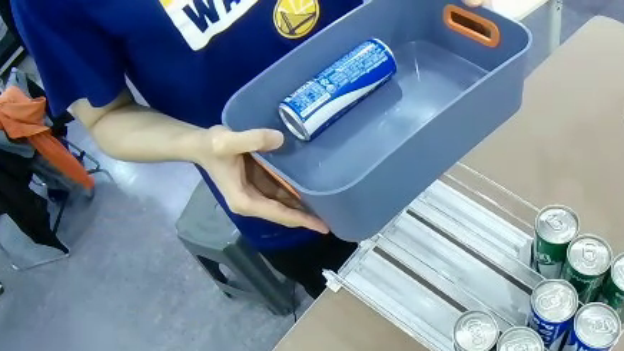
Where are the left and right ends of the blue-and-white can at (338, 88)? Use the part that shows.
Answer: (288, 130) and (389, 48)
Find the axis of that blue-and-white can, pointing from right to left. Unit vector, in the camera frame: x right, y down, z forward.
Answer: x=-0.72, y=0.67, z=-0.18
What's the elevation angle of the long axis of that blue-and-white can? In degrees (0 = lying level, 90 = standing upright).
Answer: 0°
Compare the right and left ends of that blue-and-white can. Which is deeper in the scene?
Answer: right
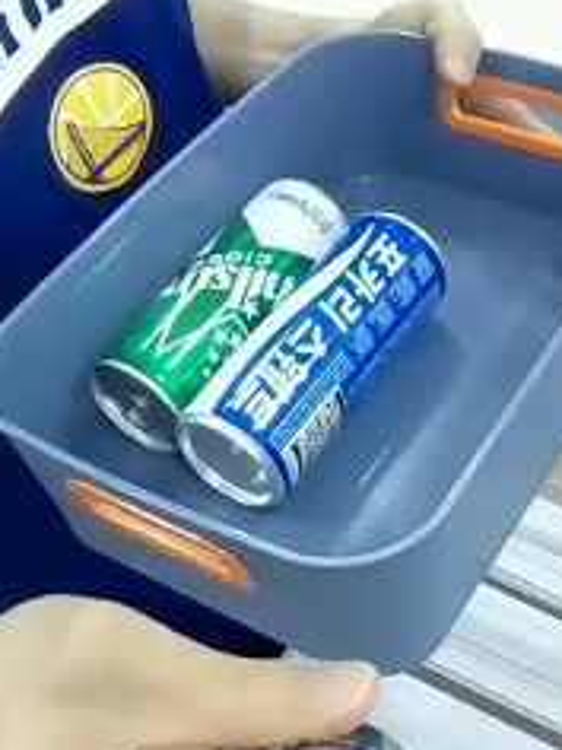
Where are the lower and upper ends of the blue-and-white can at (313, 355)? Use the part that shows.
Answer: (210, 485) and (420, 228)
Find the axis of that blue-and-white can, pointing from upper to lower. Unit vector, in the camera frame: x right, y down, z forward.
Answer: x=-0.55, y=0.68, z=-0.48
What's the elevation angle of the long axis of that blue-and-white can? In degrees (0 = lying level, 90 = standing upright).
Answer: 2°
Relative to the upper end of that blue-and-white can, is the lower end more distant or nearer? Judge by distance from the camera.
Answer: nearer
